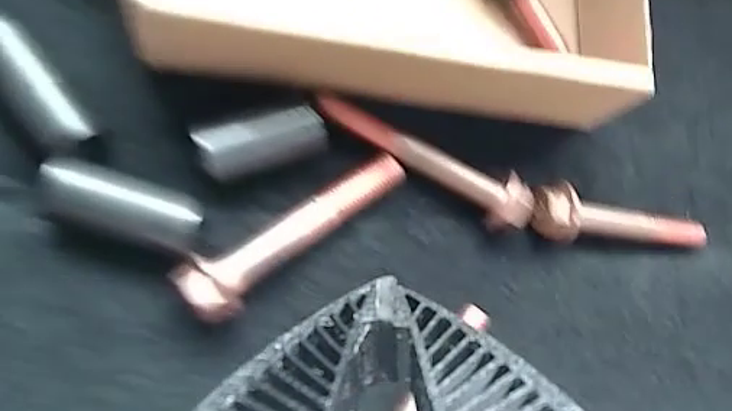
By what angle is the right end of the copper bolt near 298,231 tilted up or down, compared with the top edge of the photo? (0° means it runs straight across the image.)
Up by 34°.
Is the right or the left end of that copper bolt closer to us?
Left.
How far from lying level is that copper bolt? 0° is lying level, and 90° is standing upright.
5°.
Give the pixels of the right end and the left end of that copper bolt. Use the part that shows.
398,162 and 188,305
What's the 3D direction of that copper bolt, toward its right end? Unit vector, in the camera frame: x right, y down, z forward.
x=0.74, y=-0.53, z=0.42
